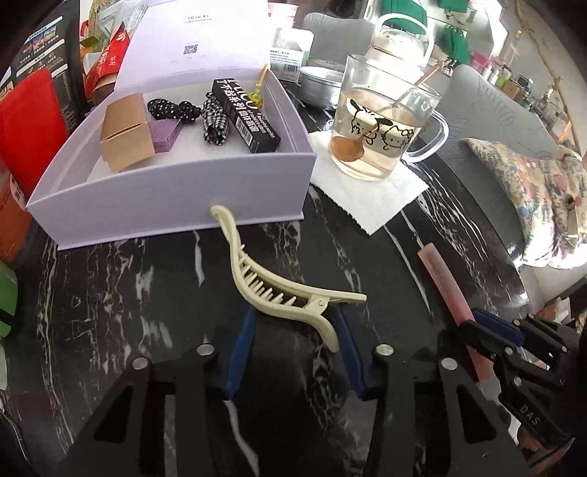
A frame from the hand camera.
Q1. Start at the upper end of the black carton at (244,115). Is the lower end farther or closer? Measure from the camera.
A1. Closer.

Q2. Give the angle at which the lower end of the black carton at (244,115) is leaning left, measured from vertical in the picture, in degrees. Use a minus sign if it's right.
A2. -35

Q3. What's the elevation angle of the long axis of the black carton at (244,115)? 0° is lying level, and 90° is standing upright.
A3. 16 degrees.

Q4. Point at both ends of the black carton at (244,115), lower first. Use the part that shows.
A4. (270,154) and (217,77)

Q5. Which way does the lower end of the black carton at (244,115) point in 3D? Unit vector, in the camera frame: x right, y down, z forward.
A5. (0.50, 0.85, -0.16)

